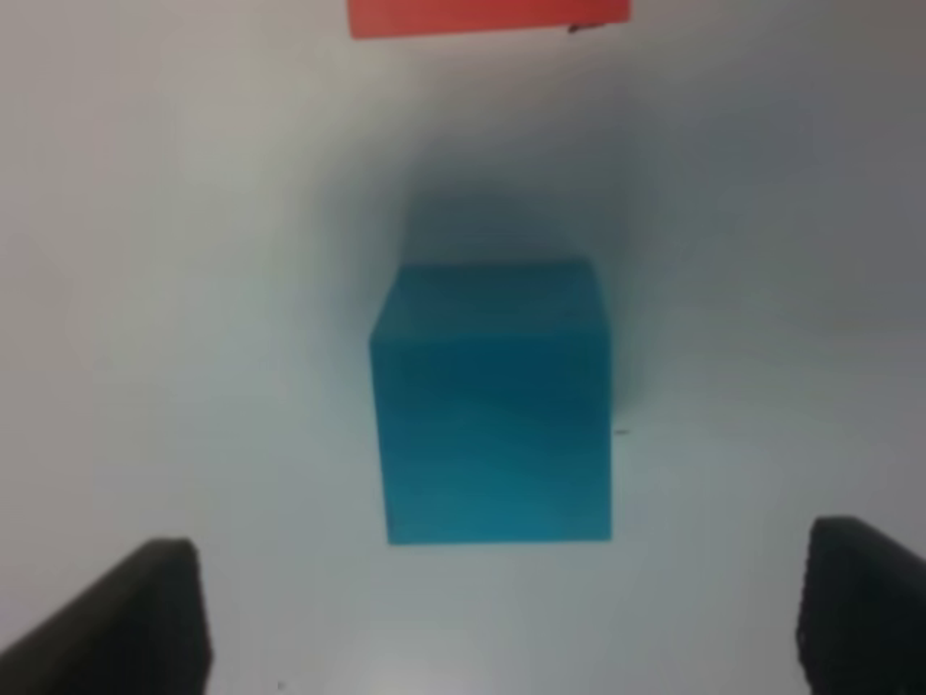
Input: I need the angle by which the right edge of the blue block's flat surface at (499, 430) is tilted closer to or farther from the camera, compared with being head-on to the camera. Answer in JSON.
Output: {"direction": "none", "degrees": 0}
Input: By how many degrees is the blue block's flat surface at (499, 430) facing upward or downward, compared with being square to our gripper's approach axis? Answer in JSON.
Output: {"direction": "none", "degrees": 0}
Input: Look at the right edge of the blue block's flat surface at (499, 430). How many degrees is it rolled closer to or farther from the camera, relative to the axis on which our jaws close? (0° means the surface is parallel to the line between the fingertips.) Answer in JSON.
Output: {"direction": "closer", "degrees": 3}
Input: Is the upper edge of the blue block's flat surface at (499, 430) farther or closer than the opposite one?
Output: Closer
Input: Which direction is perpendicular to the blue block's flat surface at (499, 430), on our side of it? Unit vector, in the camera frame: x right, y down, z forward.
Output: [-0.05, 0.38, -0.92]
